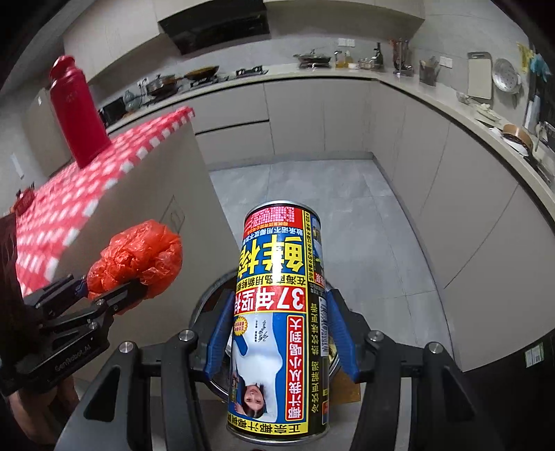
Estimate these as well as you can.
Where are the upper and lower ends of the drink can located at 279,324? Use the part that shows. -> 282,201 and 276,444
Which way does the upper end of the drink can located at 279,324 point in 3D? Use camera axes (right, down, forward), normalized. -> (0.03, -0.84, 0.55)
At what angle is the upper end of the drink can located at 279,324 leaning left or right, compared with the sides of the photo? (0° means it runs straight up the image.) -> right by 2°
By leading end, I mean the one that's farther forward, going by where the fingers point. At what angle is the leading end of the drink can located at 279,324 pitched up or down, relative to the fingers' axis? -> up by 45°
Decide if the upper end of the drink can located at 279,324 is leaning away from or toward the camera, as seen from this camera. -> away
